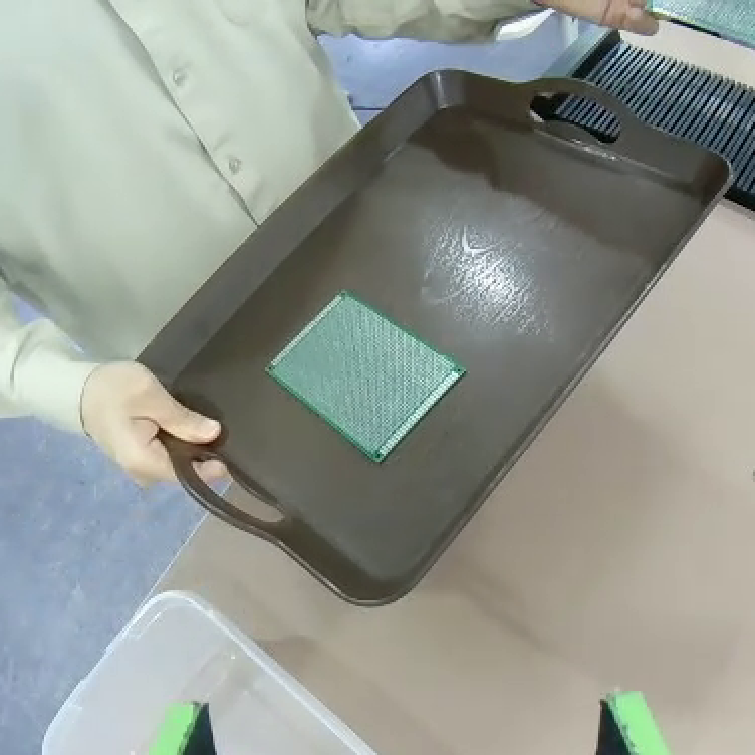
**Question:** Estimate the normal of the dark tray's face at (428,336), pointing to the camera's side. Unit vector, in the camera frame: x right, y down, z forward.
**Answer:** [-0.31, -0.47, -0.83]

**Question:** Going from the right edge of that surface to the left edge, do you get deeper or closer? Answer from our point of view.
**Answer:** deeper

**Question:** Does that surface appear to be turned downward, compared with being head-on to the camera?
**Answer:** no

